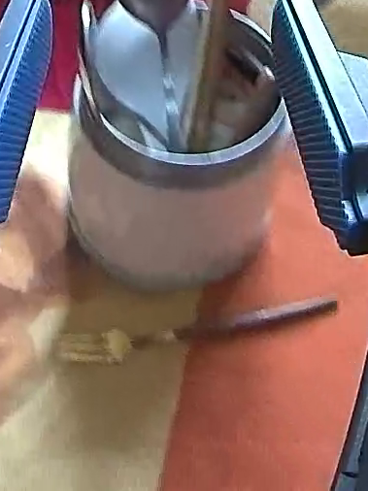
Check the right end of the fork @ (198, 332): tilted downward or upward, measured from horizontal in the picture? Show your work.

Ends: right (337, 299); left (56, 349)
Result: Up.

